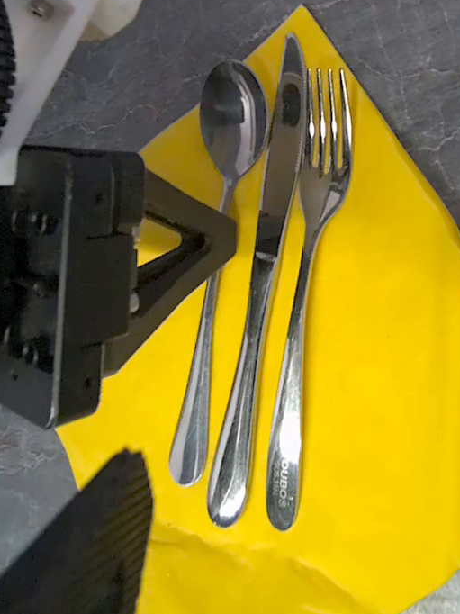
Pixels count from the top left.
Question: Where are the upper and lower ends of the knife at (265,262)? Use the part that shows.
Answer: (302,35) and (223,526)

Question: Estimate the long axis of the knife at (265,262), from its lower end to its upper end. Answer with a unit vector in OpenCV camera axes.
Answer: x=0.16, y=-0.98, z=-0.11

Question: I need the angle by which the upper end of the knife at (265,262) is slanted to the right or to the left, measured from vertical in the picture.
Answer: 9 deg right

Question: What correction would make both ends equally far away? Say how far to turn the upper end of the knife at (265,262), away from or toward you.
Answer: turn it 2 deg away from me

